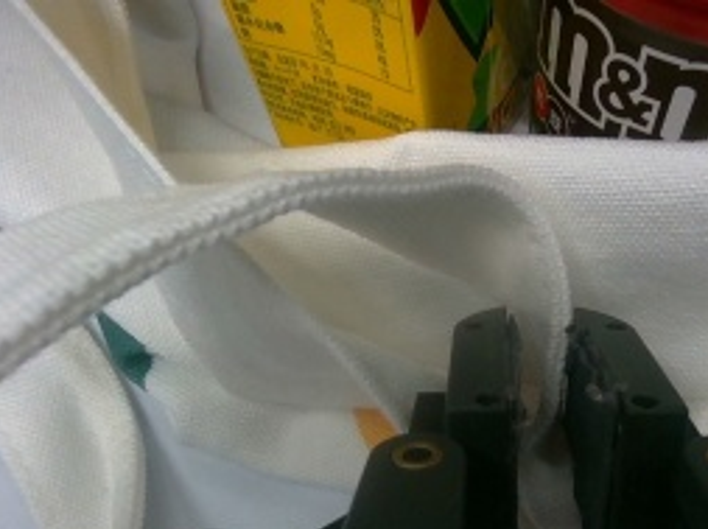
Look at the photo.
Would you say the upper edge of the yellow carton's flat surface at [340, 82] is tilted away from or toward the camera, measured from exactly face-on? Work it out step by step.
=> Normal (right, down, forward): (-0.48, 0.75, -0.46)
Result: Toward
